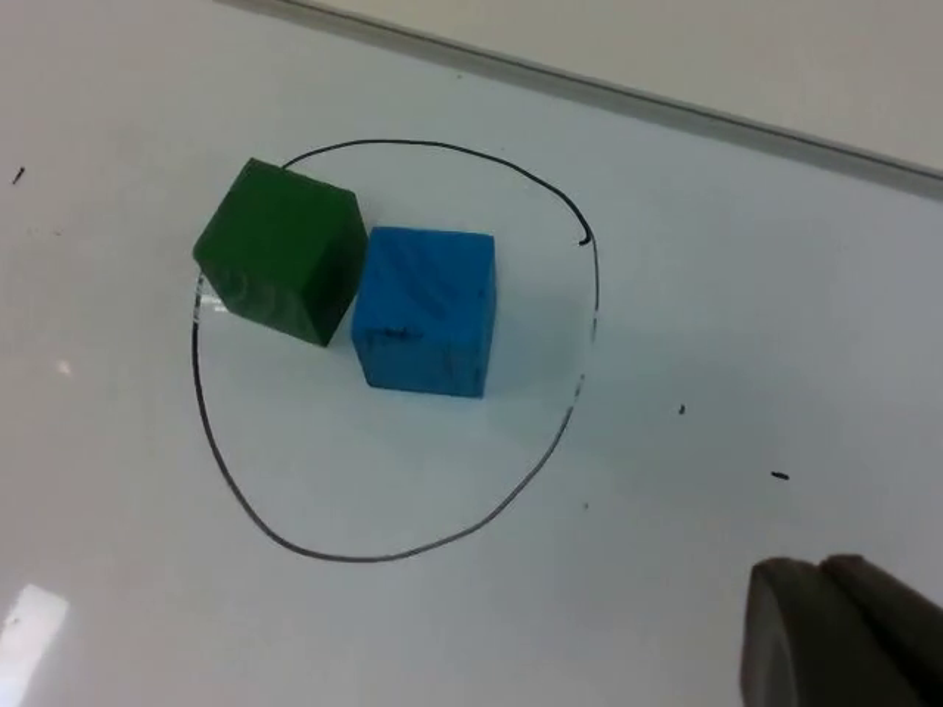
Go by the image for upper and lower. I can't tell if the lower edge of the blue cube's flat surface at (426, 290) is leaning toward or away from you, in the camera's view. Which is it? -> Toward me.
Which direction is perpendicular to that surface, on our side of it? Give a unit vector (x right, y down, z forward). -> [-0.04, -0.45, -0.89]
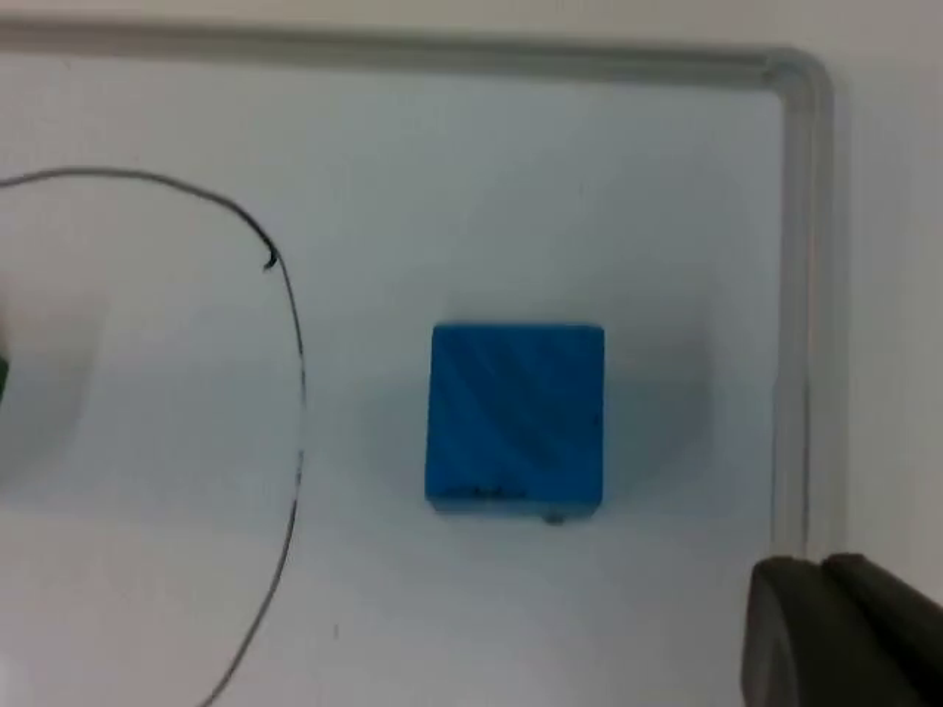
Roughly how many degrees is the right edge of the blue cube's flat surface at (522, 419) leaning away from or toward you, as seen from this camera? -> 0°.
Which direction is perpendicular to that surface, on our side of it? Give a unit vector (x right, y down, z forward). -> [-0.06, -0.26, -0.96]
